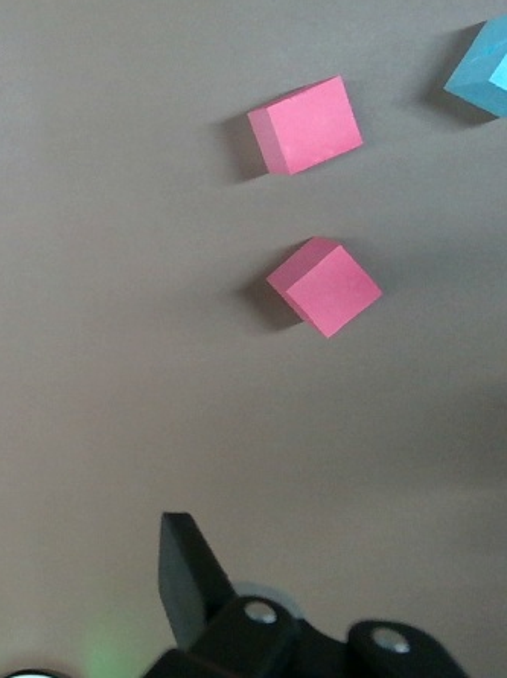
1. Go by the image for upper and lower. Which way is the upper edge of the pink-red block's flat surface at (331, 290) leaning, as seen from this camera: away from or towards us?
Towards us.
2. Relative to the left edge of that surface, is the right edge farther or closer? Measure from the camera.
Farther.
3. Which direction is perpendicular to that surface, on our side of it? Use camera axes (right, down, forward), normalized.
x=0.26, y=0.26, z=-0.93
